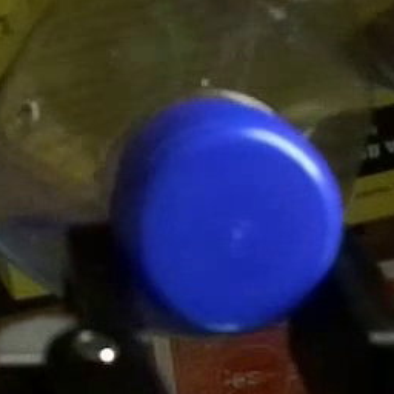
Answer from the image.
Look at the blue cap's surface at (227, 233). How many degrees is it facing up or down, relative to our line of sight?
12 degrees down
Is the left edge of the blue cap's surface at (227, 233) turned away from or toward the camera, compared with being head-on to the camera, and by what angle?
12 degrees toward
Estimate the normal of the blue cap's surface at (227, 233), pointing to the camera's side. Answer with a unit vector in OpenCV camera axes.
x=0.18, y=0.18, z=-0.97
